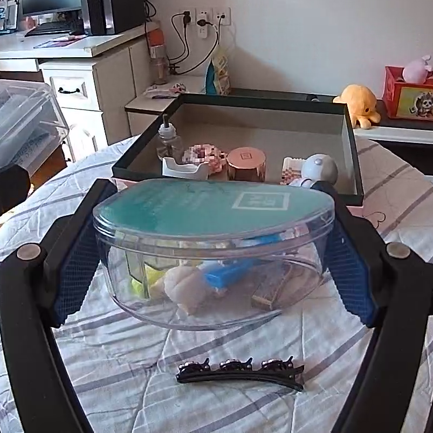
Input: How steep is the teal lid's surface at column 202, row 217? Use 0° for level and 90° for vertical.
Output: 6 degrees
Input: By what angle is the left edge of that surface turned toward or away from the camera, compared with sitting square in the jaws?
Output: 3 degrees away
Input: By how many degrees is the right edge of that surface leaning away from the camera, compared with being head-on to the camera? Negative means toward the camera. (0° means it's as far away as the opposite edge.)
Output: -5
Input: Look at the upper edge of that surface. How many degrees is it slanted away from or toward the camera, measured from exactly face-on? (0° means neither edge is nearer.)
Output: 53 degrees away
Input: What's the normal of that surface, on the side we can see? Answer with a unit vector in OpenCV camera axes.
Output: (-0.04, -0.80, -0.60)
